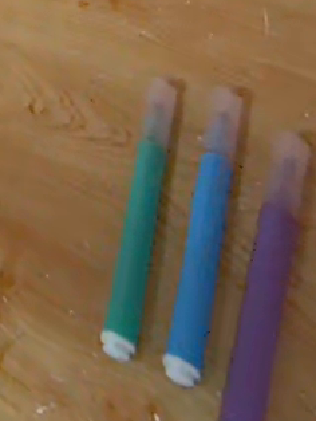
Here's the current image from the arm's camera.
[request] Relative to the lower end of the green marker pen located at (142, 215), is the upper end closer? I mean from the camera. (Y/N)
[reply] N
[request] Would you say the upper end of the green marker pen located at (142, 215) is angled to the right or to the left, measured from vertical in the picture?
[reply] Right.
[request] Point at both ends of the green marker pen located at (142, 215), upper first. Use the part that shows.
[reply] (165, 82) and (117, 360)
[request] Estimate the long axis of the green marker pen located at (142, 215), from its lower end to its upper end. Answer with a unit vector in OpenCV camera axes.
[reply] (0.23, -0.87, 0.43)
